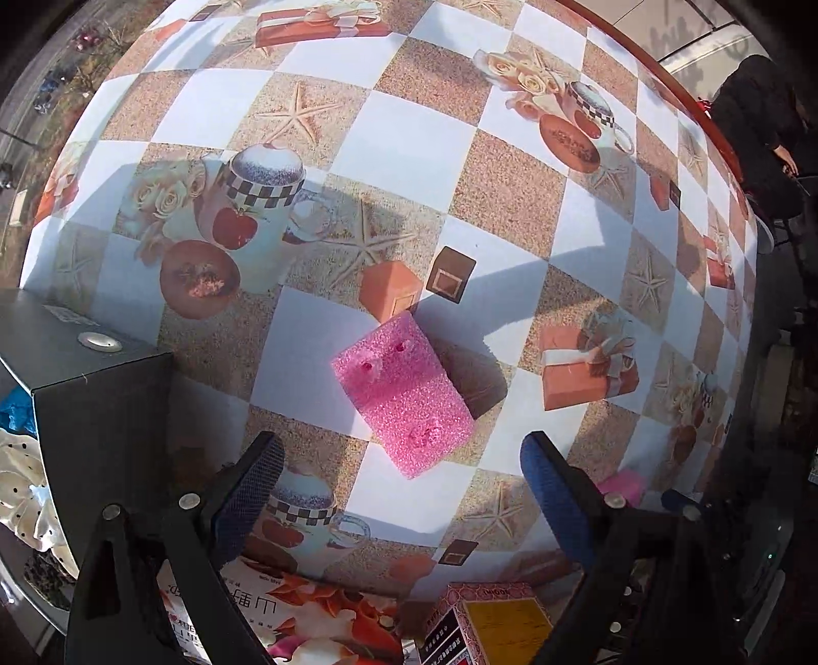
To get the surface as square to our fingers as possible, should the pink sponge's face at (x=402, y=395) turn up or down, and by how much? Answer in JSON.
{"turn": "down", "degrees": 11}
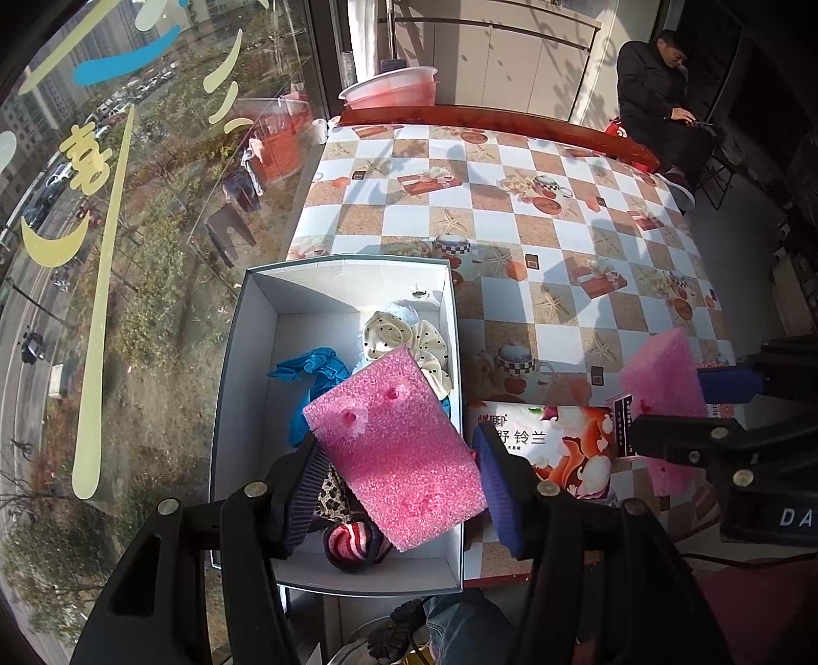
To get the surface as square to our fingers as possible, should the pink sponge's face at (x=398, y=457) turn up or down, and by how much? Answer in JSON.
{"turn": "down", "degrees": 17}
